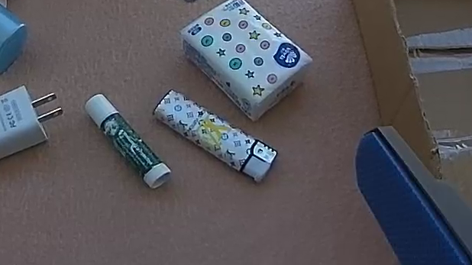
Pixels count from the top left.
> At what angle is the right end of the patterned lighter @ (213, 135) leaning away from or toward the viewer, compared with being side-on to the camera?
Toward by 12 deg
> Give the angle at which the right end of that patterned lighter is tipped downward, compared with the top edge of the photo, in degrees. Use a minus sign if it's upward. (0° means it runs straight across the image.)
32
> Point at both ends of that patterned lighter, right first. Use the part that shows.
(268, 169) and (159, 101)
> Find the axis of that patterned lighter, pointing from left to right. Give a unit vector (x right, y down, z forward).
[0.84, 0.52, -0.17]
